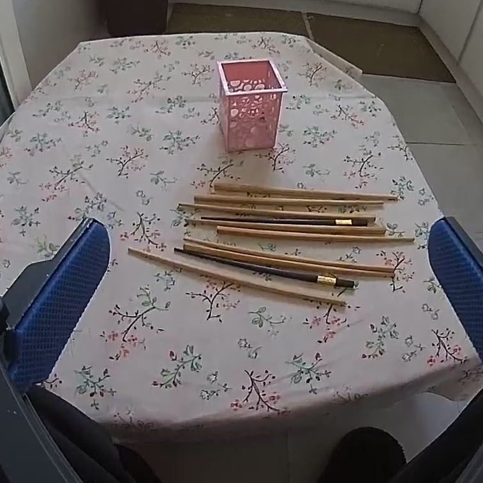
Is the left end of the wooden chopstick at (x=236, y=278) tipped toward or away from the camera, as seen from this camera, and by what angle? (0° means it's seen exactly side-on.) Away by 4°
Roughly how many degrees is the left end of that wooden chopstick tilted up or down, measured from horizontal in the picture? Up by 14°
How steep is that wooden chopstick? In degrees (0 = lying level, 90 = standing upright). 0°
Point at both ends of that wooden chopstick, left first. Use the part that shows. (x=128, y=247) and (x=346, y=300)
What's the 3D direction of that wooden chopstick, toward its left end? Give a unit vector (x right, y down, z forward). [-0.97, -0.23, 0.07]
